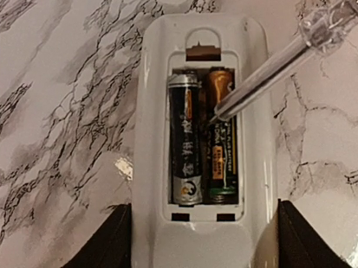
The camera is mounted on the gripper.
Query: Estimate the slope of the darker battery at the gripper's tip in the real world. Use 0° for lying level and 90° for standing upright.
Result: 13 deg
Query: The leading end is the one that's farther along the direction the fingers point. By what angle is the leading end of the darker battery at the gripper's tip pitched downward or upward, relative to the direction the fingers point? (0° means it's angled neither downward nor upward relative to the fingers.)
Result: up by 43 deg
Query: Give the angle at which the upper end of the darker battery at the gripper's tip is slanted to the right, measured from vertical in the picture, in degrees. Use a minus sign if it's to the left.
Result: -2
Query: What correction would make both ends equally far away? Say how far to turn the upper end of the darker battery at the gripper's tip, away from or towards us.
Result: turn it towards us by 10 deg
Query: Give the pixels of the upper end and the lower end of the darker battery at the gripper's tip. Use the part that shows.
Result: (182, 71) and (187, 205)
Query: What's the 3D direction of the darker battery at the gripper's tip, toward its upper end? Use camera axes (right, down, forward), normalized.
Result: (-0.02, -0.98, 0.17)
